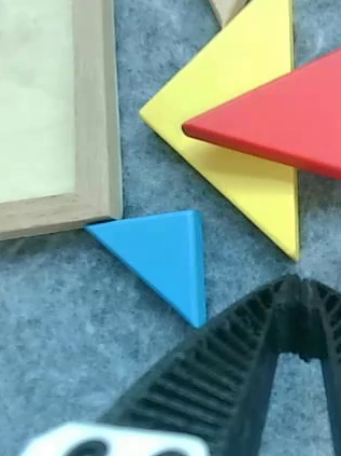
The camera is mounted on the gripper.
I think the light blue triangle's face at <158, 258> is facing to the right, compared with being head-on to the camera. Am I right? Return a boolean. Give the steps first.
Normal (right, down, forward): x=-0.34, y=-0.18, z=-0.92
Result: false

